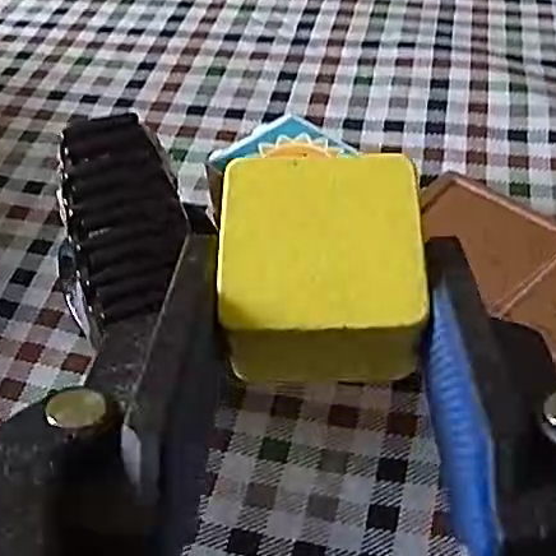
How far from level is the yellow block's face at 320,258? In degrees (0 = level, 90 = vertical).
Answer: 16 degrees
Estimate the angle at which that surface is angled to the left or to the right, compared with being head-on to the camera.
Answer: 1 degree left
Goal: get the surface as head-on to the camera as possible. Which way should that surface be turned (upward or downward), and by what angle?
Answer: Turn it 27 degrees down
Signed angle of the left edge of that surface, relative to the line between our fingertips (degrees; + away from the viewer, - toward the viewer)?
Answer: 1
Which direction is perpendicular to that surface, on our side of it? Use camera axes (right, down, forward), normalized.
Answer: (-0.06, -0.43, -0.90)
